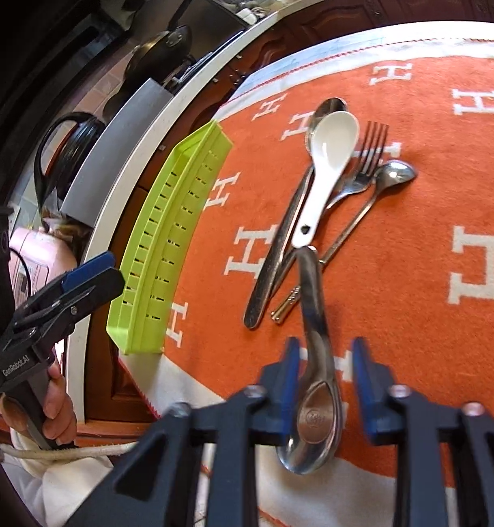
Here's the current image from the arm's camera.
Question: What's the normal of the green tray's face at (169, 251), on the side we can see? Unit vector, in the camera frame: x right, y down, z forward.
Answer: [0.75, 0.06, -0.66]

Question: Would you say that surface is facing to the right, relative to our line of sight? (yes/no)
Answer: yes

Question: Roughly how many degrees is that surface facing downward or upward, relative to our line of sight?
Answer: downward by 1 degree

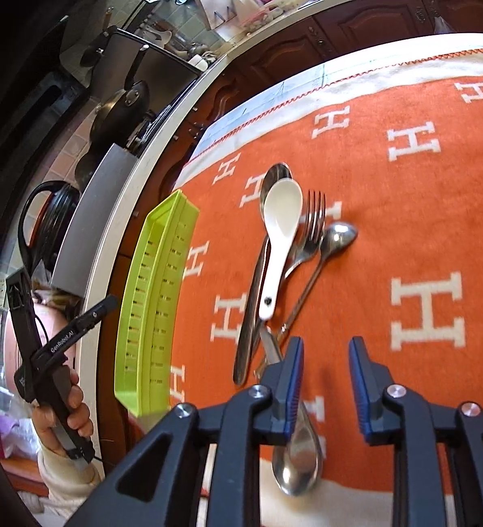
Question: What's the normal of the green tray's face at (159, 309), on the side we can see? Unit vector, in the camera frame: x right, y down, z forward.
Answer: [0.78, -0.12, -0.62]

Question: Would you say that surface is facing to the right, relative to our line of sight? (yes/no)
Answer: yes

